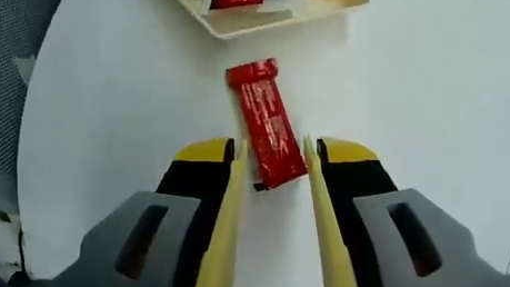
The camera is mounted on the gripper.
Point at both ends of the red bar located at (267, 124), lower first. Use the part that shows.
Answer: (287, 185) and (249, 63)
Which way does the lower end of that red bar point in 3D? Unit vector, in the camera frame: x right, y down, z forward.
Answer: (0.26, 0.96, -0.09)
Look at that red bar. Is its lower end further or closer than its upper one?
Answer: closer
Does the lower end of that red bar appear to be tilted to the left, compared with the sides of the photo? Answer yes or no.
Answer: no
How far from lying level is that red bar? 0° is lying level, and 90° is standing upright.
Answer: 2°
